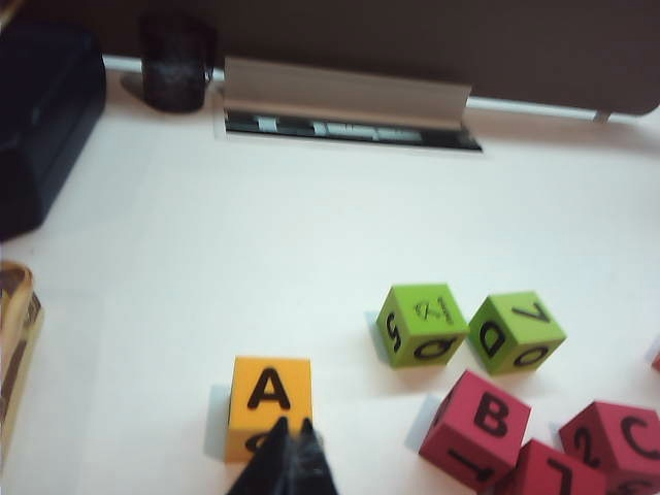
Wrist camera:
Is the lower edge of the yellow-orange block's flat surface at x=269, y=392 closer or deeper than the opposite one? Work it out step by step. Normal (right, down, forward): x=0.20, y=-0.71, z=-0.67
Result: closer
